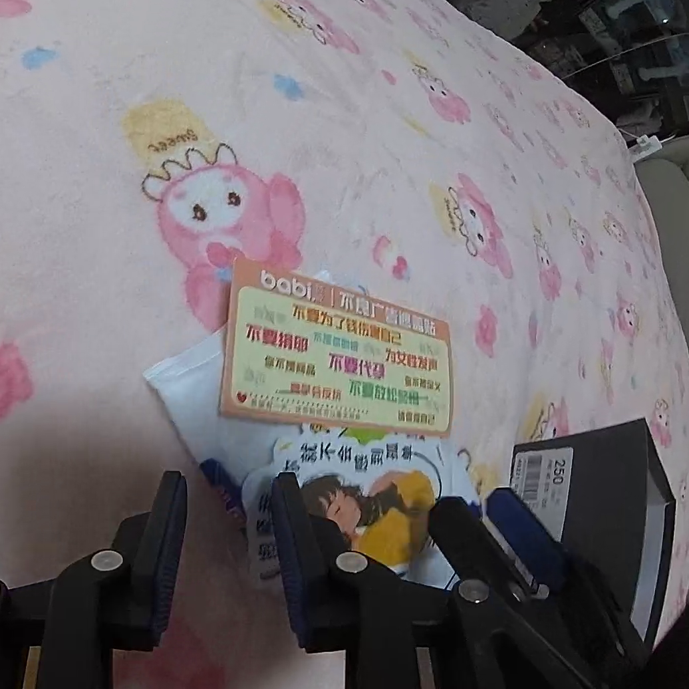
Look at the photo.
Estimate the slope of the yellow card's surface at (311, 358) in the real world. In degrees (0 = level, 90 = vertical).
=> 2°
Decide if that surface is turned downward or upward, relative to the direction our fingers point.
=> upward
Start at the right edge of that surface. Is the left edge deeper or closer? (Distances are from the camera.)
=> closer
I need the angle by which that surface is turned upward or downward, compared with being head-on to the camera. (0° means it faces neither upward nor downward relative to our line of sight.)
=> upward by 16°
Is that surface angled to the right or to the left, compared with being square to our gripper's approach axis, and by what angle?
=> to the right by 23°
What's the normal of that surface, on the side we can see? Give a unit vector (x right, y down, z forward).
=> [0.61, -0.26, -0.75]
